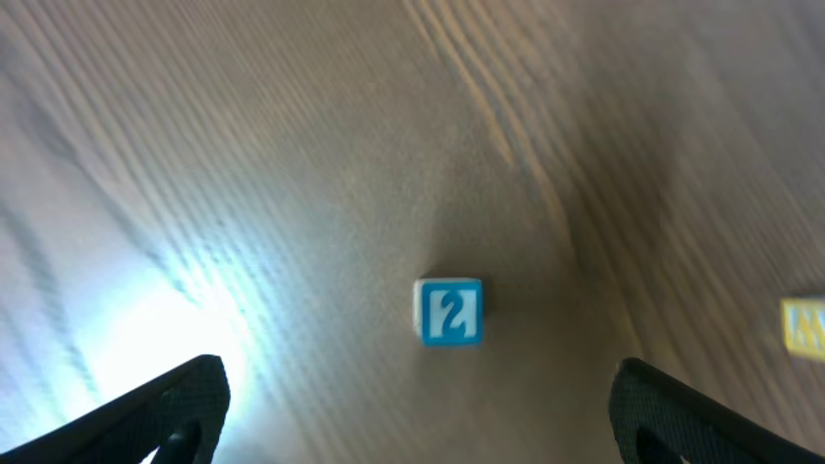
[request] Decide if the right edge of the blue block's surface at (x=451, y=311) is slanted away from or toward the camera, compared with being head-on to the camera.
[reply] away
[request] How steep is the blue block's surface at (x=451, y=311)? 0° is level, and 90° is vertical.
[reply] 0°
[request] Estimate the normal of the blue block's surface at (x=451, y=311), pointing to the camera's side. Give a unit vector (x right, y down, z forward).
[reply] [0.09, -0.06, -0.99]
